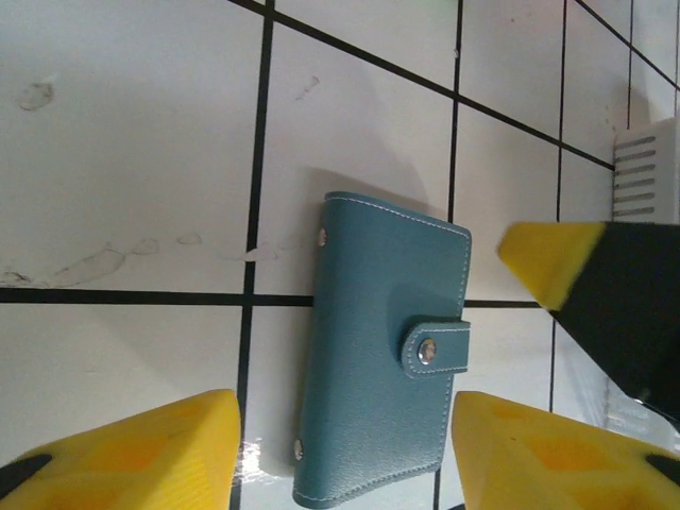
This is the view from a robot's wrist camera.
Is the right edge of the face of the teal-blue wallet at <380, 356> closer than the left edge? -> no
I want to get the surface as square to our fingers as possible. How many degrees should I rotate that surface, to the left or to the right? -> turn it to the left by 38°
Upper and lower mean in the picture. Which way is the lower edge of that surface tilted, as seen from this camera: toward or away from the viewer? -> away from the viewer
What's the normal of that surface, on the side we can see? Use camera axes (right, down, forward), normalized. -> [0.59, 0.07, -0.80]
